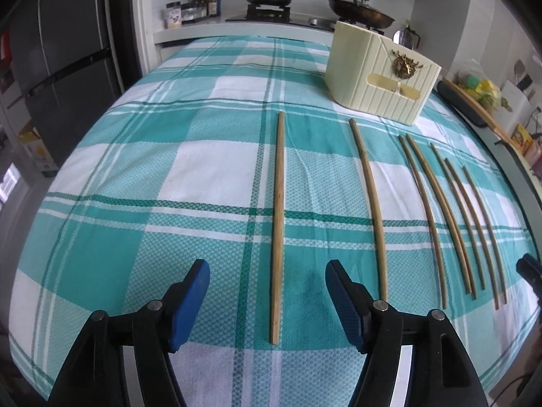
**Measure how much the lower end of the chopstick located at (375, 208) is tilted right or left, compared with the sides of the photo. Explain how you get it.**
Ends: lower (384, 301); upper (352, 118)
Result: right by 10°

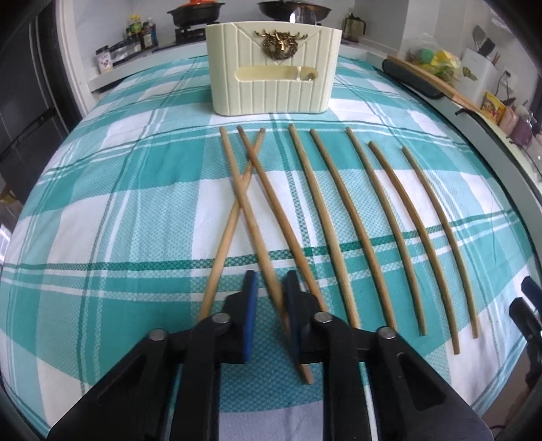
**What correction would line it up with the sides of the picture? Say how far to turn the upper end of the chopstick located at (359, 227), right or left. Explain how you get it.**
Ends: upper (310, 129); lower (393, 331)
Result: turn it right by 22°

